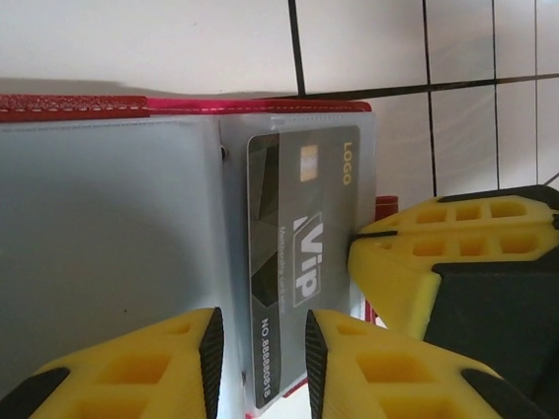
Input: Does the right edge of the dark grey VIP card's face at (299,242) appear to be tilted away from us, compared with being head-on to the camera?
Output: Yes
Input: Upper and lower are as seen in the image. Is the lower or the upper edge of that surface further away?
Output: Lower
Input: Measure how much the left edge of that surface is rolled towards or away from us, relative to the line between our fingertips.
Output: Towards by 43 degrees
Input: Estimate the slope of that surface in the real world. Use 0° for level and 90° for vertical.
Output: 5 degrees
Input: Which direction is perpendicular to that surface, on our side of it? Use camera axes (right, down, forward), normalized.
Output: (0.72, 0.16, -0.68)
